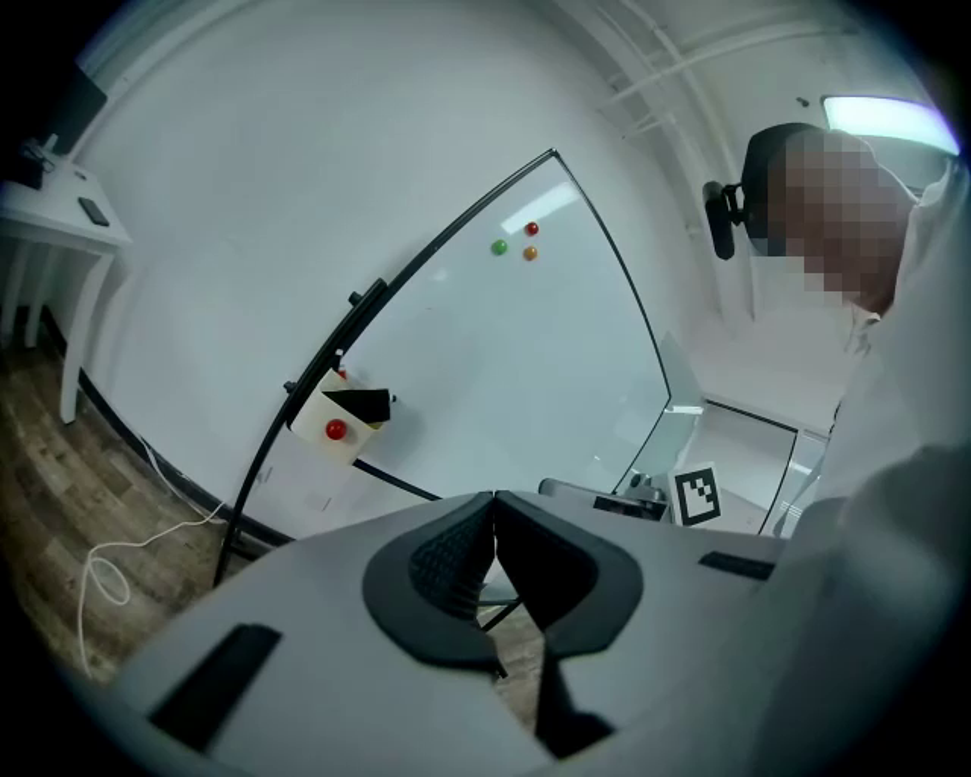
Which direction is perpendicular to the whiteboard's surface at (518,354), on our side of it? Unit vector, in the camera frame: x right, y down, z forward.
[0.42, 0.26, -0.87]

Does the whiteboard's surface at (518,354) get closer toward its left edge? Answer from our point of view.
yes

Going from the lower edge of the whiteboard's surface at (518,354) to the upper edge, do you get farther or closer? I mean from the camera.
closer

